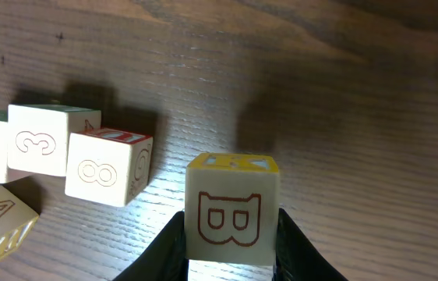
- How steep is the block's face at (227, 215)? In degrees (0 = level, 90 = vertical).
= 5 degrees
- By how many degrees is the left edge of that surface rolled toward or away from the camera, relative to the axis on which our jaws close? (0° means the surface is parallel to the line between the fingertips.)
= away from the camera by 2 degrees
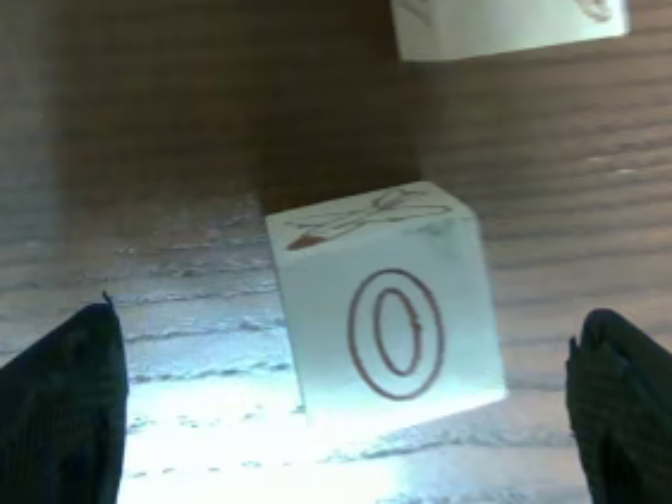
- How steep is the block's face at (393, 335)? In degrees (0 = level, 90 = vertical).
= 2 degrees
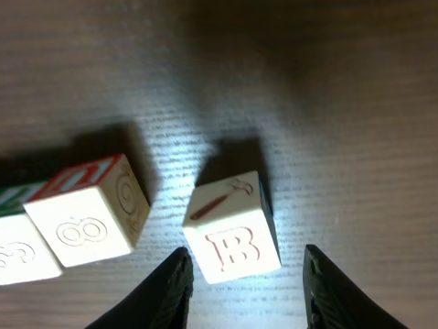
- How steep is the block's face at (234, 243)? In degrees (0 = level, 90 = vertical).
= 4 degrees
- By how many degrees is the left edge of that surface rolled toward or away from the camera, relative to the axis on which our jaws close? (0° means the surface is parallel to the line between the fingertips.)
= toward the camera by 2 degrees
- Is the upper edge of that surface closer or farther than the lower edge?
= closer
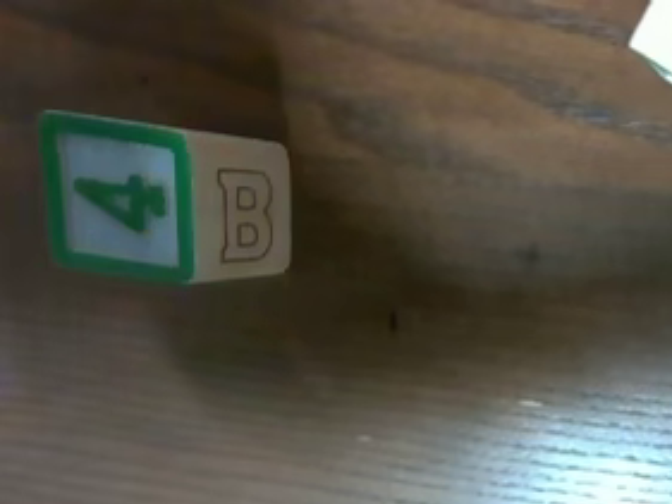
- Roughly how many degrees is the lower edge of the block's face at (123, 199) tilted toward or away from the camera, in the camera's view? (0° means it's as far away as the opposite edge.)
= away from the camera by 2 degrees
